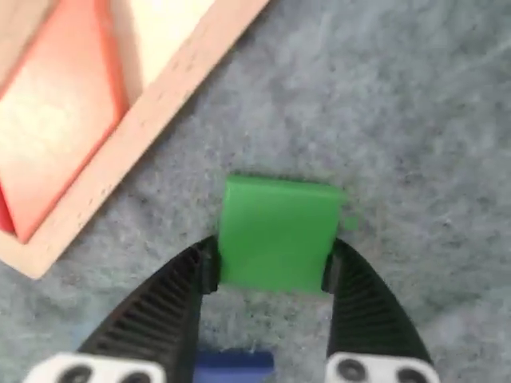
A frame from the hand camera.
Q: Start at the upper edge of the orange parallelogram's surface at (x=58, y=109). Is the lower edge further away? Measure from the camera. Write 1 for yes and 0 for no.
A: 1
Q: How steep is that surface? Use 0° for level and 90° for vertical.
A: 1°
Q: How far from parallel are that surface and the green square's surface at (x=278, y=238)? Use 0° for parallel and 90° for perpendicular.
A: 3°
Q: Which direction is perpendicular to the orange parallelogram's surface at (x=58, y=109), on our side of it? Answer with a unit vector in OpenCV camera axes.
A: x=0.05, y=0.36, z=-0.93
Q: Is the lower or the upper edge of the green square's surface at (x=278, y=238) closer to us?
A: Upper
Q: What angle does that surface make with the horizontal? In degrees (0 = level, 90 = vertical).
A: 2°
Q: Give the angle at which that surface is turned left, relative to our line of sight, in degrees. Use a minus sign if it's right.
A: -4
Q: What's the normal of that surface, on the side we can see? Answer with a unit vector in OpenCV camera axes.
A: x=0.01, y=0.39, z=-0.92
